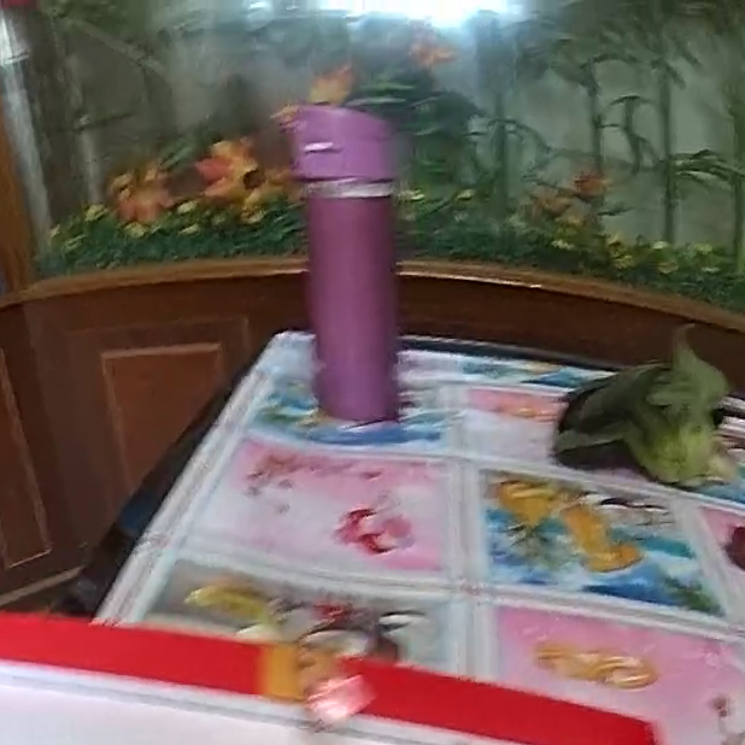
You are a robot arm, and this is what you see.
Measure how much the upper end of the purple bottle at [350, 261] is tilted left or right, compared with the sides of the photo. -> Left by 4°.
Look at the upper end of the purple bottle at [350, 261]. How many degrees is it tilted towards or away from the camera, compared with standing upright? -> Towards the camera by 2°.
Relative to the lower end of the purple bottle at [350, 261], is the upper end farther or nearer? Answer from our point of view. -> Nearer.
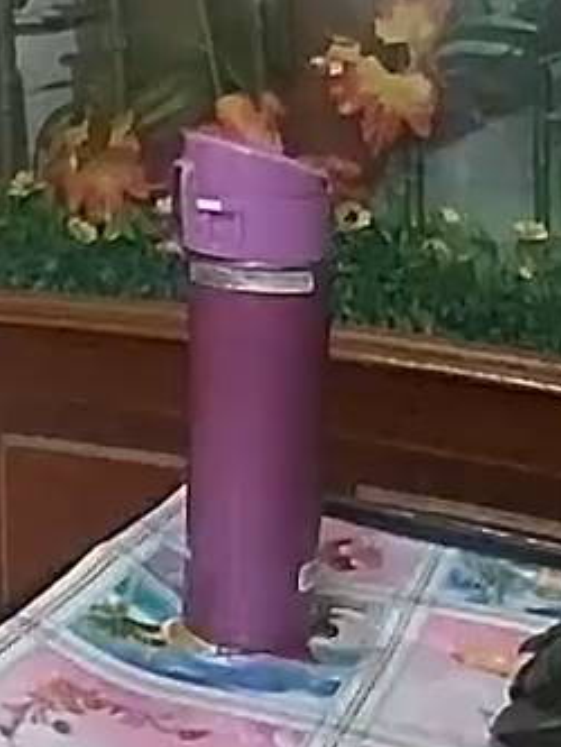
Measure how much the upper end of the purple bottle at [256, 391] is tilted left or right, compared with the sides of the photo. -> Left by 1°.
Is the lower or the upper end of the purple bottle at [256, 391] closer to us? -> The upper end.
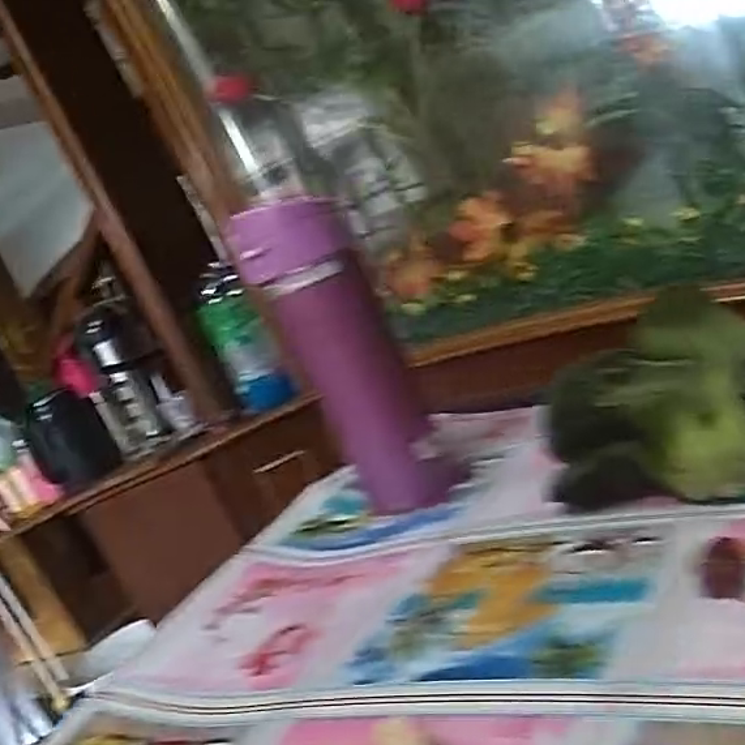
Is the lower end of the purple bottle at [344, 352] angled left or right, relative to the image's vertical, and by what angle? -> Right by 26°.
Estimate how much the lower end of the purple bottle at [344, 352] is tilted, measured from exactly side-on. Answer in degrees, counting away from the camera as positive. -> 5
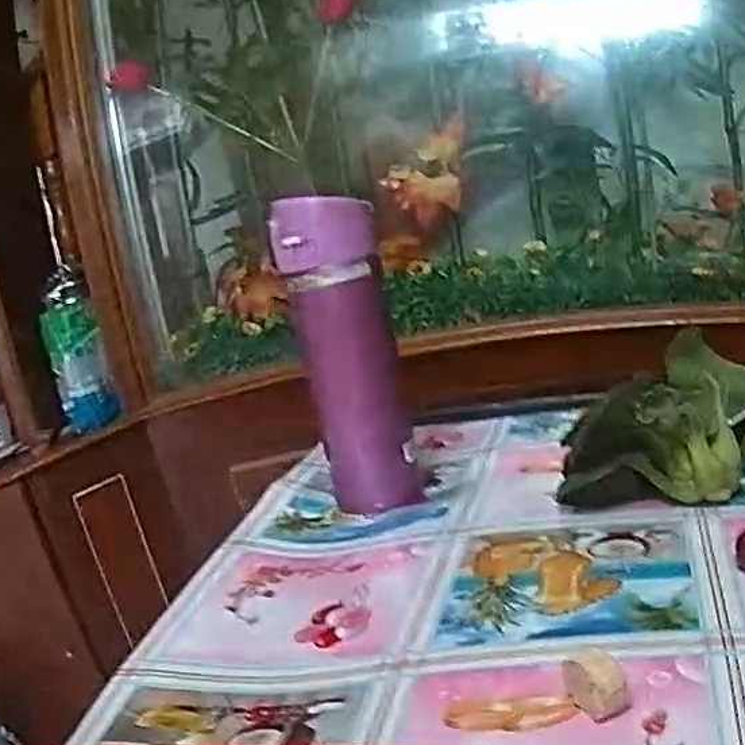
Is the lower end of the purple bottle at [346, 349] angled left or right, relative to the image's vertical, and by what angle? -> Right by 12°.
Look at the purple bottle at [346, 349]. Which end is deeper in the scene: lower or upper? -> The lower end.
